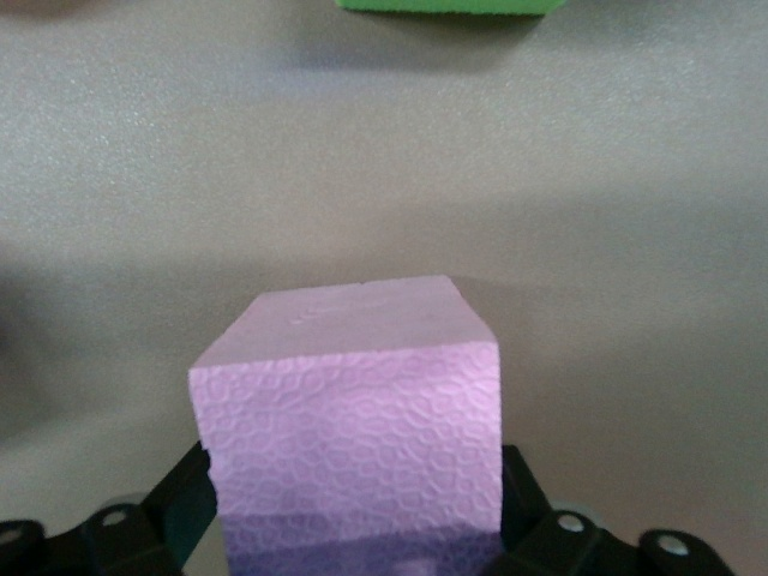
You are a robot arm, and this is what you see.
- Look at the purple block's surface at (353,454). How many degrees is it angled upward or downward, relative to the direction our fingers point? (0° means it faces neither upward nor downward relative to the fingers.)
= 7° down
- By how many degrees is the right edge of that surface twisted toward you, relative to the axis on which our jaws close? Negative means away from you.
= -1
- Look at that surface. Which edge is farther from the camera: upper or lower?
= Lower
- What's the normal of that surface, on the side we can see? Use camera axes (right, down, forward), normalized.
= [0.00, 0.20, -0.98]
